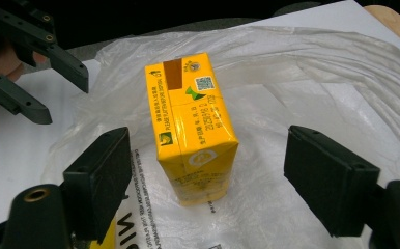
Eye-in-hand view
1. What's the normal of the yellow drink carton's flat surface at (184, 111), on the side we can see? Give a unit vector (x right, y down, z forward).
x=-0.06, y=-0.49, z=-0.87
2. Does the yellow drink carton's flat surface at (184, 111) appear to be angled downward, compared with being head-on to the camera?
no
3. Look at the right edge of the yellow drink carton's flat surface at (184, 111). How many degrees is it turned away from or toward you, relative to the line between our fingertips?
toward by 6 degrees
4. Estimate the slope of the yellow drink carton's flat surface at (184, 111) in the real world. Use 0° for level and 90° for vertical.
2 degrees
